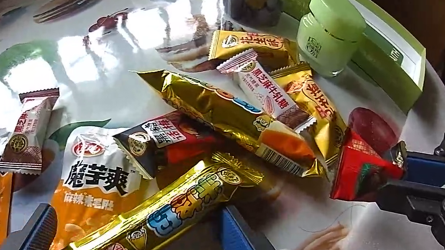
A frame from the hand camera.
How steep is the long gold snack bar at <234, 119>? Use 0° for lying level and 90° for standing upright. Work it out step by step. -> Ends: right <324, 175>; left <139, 70>
Axis, left to right (right, down, forward): (0.87, 0.48, -0.15)
Up: (0.14, -0.57, -0.81)
Result: 2°
